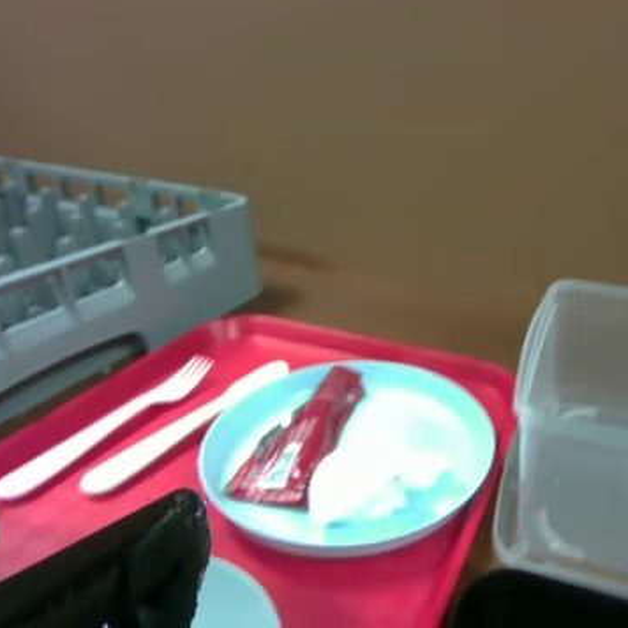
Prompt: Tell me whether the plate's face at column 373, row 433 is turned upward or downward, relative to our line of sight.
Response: Up.

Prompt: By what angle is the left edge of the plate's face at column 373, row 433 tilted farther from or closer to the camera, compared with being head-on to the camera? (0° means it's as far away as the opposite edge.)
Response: Farther by 4°.

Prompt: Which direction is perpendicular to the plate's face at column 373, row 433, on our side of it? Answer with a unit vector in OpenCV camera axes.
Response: [-0.07, -0.91, -0.42]

